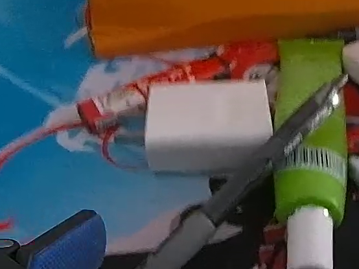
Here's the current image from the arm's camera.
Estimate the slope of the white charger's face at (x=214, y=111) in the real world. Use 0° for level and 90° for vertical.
2°.
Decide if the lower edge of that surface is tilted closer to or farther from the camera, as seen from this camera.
Closer.
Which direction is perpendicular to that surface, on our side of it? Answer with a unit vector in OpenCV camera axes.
(-0.09, -0.71, -0.70)
